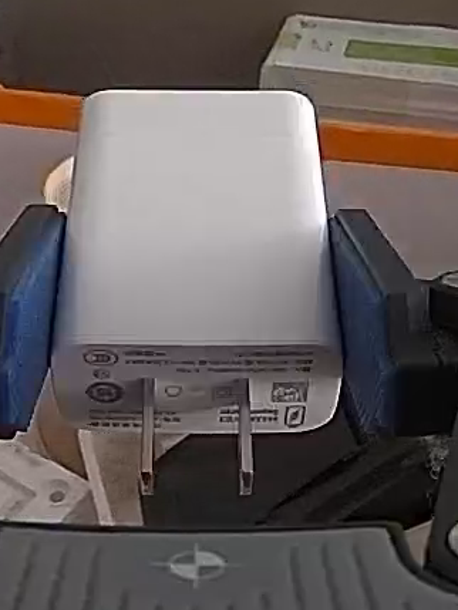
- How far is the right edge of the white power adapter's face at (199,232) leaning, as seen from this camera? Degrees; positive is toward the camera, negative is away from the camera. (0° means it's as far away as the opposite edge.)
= 2
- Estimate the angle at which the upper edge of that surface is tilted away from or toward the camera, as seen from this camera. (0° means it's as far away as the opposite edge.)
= away by 38°
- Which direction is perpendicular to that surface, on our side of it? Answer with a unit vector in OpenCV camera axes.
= (0.00, -0.56, -0.83)
